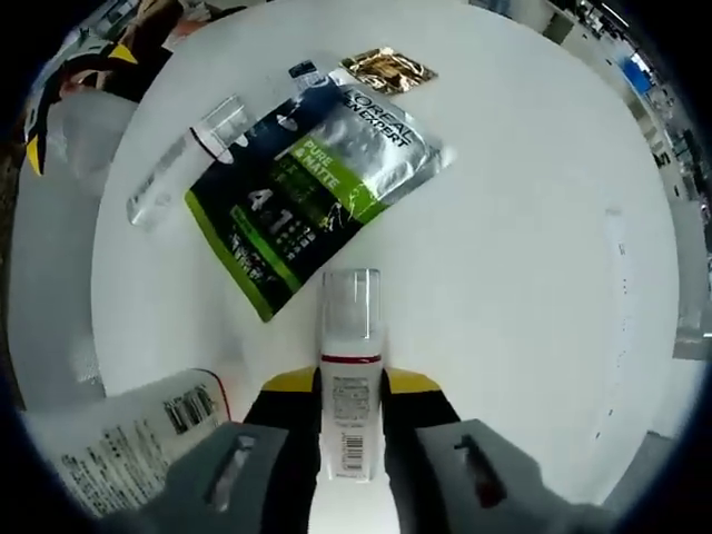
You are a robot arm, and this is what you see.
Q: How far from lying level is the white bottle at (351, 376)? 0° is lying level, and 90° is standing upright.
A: 1°
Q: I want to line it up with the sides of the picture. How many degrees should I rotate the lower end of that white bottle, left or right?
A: Turn it 1° right
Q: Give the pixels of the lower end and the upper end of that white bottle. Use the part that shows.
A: (350, 481) and (352, 269)
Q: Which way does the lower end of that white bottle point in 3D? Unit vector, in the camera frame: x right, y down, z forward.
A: [-0.01, 0.99, -0.12]
